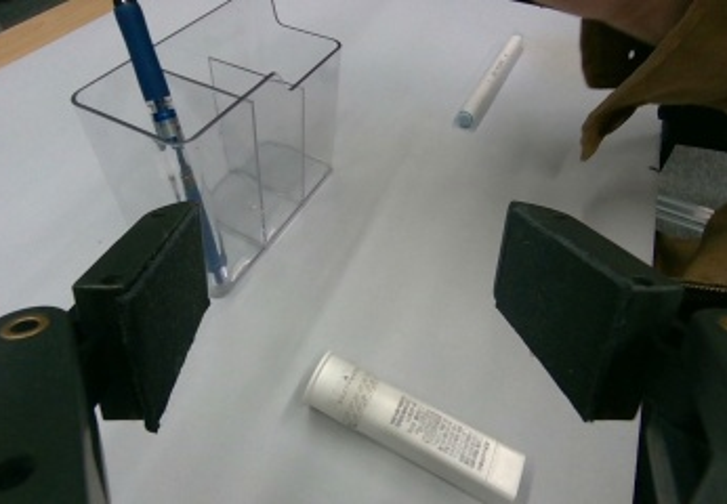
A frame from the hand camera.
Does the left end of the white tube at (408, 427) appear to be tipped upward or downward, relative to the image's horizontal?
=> Upward
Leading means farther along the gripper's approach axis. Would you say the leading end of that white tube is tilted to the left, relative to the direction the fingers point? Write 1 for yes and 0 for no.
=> 1
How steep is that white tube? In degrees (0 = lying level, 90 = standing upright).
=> 2 degrees
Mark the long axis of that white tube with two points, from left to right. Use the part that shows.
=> (312, 376) and (519, 486)
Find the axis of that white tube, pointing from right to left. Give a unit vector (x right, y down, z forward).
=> x=-0.90, y=-0.40, z=0.17
